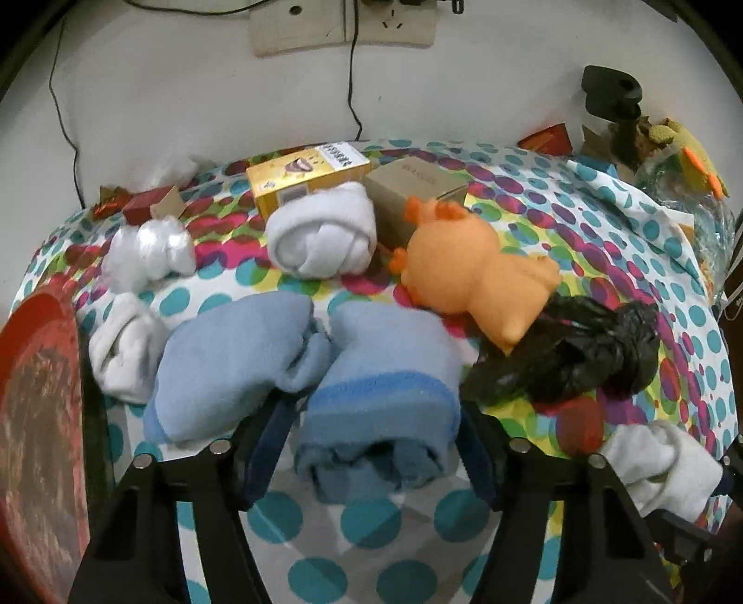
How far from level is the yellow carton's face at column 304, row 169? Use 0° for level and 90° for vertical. 1°.
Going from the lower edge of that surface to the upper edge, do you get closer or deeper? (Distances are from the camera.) Deeper.
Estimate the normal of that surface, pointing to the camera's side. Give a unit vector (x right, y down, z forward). (0.00, -0.56, -0.83)
